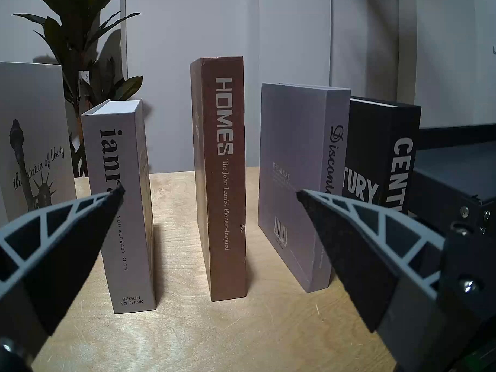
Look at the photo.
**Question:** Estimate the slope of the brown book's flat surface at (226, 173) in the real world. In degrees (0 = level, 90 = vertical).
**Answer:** 90°

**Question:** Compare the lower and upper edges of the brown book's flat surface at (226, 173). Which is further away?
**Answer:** the lower edge

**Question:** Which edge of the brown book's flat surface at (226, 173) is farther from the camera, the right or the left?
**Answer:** the right edge

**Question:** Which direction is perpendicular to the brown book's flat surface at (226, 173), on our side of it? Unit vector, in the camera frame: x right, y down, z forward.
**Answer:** (0.26, 0.40, -0.88)

